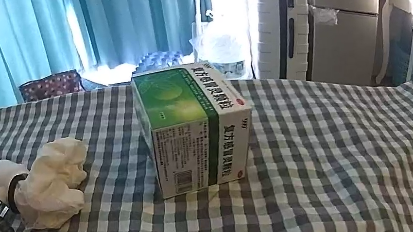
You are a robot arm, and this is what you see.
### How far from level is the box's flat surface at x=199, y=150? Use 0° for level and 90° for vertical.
88 deg

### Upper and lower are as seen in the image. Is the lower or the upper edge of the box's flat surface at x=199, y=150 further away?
the lower edge

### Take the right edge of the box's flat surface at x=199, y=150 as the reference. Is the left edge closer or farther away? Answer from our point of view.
closer

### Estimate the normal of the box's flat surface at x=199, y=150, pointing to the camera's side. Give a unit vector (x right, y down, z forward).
(0.34, 0.53, -0.77)

